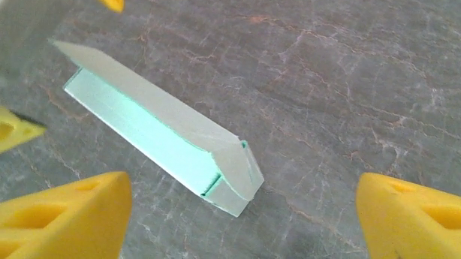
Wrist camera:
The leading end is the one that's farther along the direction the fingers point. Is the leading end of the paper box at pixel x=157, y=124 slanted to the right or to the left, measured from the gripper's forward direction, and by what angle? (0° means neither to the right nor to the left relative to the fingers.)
left by 55 deg
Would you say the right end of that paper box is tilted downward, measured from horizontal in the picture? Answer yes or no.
yes
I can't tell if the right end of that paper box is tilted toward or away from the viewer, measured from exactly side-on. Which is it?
toward
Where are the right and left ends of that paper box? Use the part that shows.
x=253, y=196 and x=52, y=44
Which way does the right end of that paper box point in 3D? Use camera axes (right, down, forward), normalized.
x=0.78, y=0.51, z=-0.35
